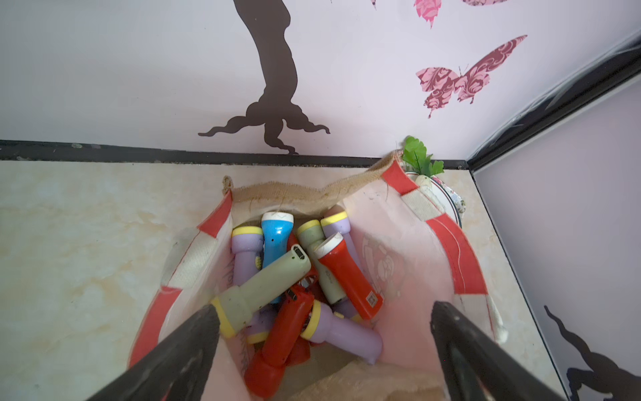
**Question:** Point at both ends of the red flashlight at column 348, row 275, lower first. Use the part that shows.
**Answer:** column 375, row 315 and column 325, row 240

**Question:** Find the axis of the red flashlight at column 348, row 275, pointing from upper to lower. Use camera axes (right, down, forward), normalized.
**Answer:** [0.58, 0.82, 0.01]

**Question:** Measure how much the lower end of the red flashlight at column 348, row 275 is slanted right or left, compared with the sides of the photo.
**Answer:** Right by 33°.

